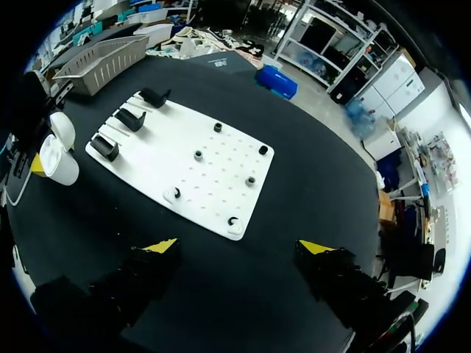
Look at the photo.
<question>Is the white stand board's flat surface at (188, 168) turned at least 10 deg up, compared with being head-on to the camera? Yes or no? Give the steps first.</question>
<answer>Normal (right, down, forward): x=0.24, y=-0.38, z=-0.89
Result: yes</answer>
